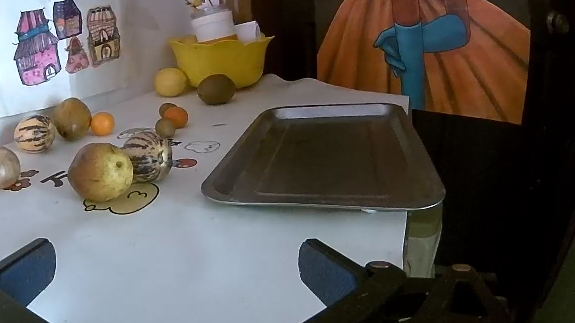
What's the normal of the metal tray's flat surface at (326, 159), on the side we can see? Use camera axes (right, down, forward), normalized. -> (-0.04, -0.92, -0.38)
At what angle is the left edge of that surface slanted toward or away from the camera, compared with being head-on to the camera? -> 0 deg.
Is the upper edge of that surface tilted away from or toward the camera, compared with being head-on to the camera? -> Away from the camera.
